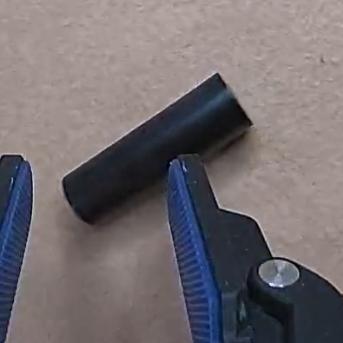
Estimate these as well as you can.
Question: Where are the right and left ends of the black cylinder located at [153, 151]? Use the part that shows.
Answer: [235, 94] and [69, 205]

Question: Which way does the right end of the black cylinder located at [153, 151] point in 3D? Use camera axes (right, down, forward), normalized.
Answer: [0.82, -0.53, -0.21]

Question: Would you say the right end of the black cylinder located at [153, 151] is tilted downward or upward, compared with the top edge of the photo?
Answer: Upward.

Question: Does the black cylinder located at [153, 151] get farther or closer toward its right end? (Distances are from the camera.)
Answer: Closer.

